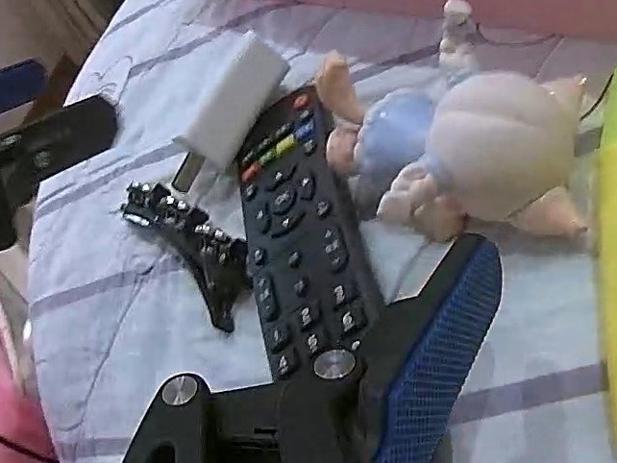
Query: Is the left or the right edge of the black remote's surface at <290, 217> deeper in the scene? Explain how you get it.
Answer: Normal (right, down, forward): [-0.62, -0.46, -0.64]
Result: Left.
